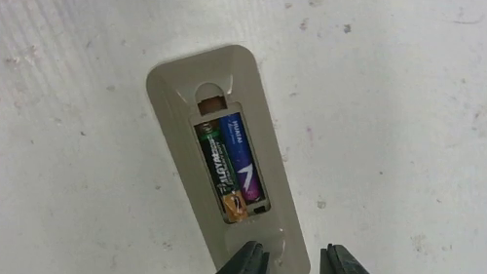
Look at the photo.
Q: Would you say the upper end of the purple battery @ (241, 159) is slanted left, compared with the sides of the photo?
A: Yep
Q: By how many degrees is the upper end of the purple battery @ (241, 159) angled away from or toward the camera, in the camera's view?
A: 20° toward
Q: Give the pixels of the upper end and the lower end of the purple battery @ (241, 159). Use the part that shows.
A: (227, 115) and (255, 201)
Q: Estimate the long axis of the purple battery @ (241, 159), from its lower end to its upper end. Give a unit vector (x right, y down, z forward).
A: x=-0.28, y=-0.91, z=-0.29
